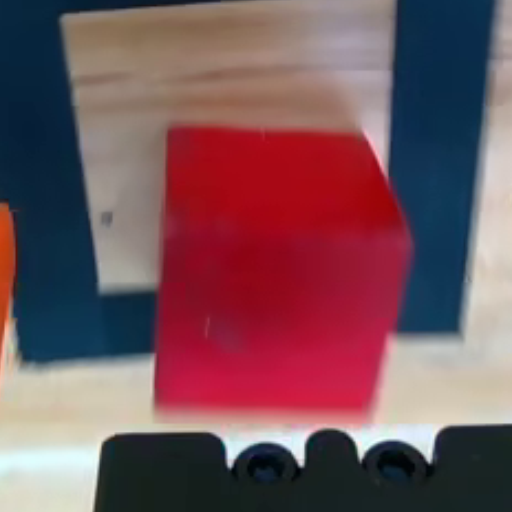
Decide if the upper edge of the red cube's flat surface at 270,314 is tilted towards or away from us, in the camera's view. towards
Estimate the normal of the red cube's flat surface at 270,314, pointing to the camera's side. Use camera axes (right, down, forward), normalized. [0.07, 0.54, -0.84]
